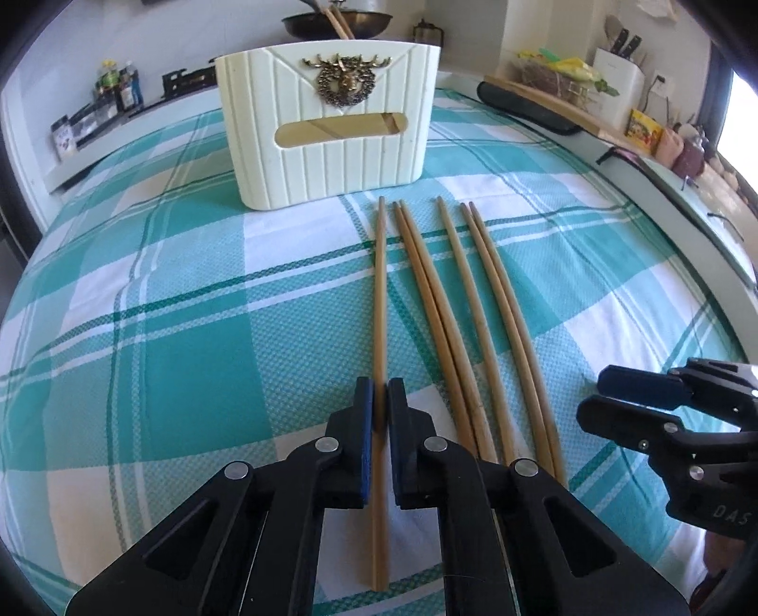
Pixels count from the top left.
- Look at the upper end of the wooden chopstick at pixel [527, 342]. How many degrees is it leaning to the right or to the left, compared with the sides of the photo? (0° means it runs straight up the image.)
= to the left by 18°
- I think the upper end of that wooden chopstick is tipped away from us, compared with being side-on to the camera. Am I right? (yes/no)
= yes
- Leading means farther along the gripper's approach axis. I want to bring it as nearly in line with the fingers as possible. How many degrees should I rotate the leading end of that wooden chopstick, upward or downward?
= turn it downward by 39°
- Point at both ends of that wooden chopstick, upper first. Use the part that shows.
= [469, 203] and [560, 487]
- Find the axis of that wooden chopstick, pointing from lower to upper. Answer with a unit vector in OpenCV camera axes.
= x=-0.05, y=-0.80, z=0.60
